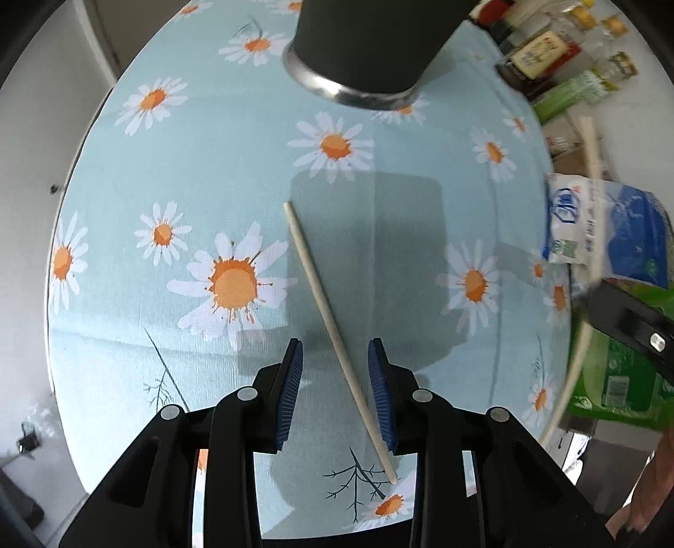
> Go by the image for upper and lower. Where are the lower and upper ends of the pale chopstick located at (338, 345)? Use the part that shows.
(395, 483) and (285, 202)
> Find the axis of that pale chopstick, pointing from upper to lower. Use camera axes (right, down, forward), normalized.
(0.35, 0.94, -0.02)
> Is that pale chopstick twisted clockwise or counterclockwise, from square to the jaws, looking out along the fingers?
Counterclockwise
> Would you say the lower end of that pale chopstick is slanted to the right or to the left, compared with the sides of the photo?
To the right
